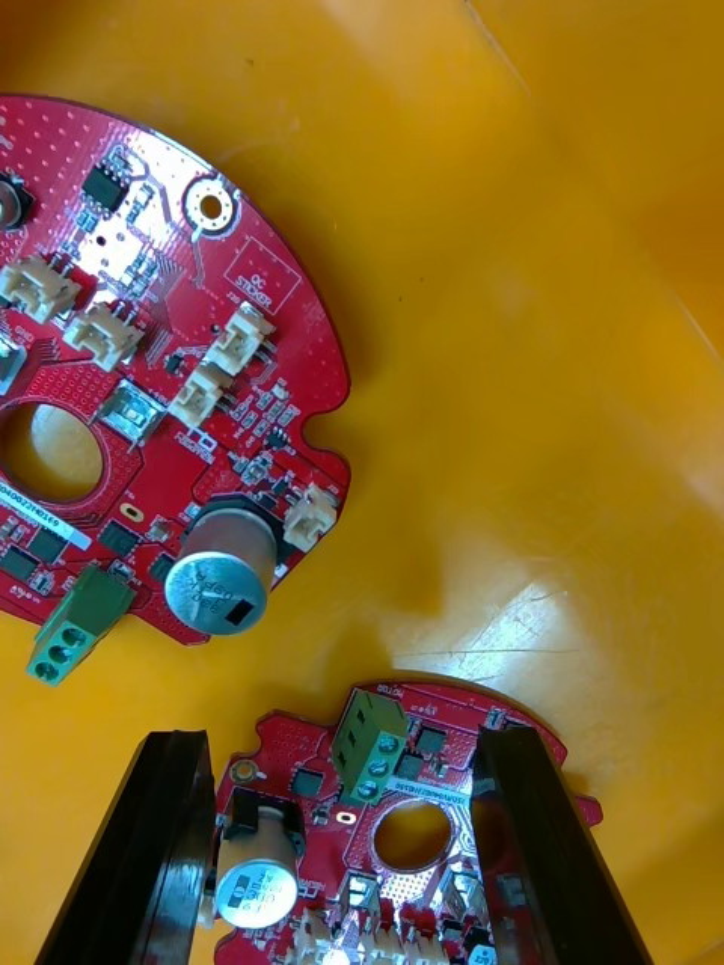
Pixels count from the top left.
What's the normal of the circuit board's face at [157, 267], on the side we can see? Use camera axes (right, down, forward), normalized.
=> [0.00, 0.45, -0.90]
